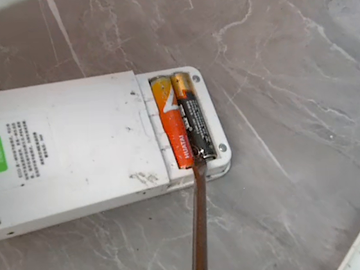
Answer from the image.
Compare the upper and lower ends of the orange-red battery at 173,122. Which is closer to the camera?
The lower end.

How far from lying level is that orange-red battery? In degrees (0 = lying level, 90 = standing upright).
10 degrees.

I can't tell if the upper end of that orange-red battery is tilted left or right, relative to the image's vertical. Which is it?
Left.

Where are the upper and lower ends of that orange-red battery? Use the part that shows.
157,76 and 189,168

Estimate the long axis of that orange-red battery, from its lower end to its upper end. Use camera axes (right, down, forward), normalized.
[-0.30, -0.81, 0.49]

